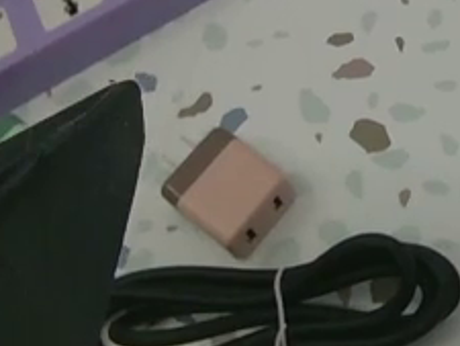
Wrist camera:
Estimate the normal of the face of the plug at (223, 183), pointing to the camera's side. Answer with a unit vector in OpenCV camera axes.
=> [-0.28, -0.39, -0.88]
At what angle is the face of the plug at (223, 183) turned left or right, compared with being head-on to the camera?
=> 18 degrees left
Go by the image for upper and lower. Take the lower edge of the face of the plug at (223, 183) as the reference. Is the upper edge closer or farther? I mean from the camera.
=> farther
